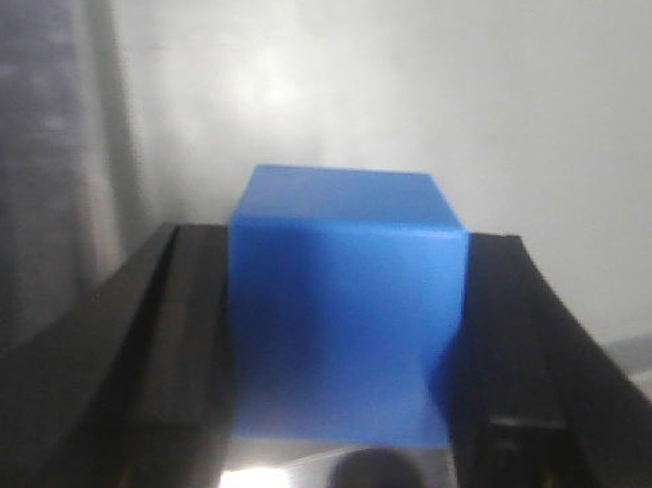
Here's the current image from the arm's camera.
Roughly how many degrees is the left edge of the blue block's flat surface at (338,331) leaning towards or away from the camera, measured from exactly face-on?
Away from the camera by 4°
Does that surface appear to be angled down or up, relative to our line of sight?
Down
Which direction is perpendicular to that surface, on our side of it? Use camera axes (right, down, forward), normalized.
(-0.08, 0.41, -0.91)
